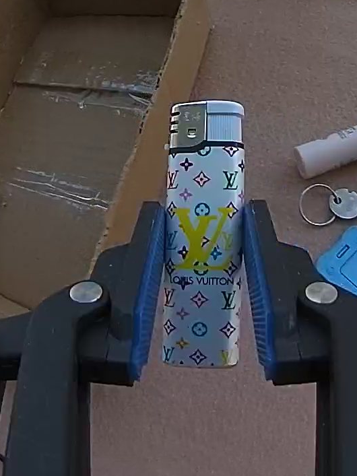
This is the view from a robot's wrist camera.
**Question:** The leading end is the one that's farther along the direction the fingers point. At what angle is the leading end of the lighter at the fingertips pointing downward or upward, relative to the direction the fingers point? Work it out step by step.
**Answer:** Ends: upper (x=205, y=100); lower (x=201, y=367)
Axis, lower to upper (right, down, forward): x=0.02, y=-1.00, z=-0.02
Fingers: x=0.05, y=-0.54, z=0.84
Result: Up by 58 degrees

